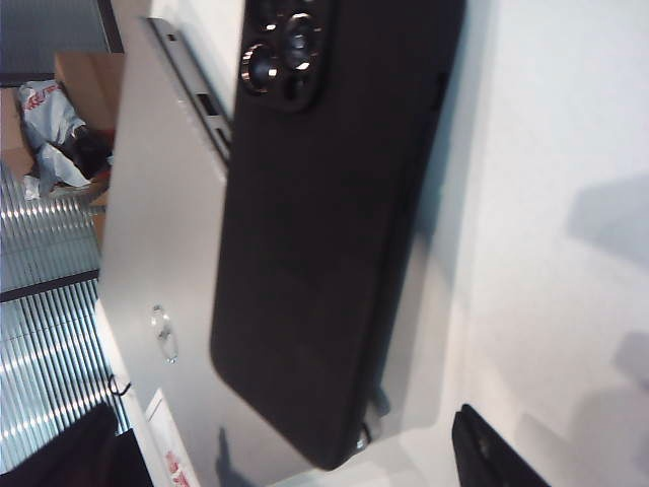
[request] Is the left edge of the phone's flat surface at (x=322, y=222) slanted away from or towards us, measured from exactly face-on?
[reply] Away from us
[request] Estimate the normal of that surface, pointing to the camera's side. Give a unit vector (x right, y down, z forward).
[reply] [-0.68, 0.13, -0.72]
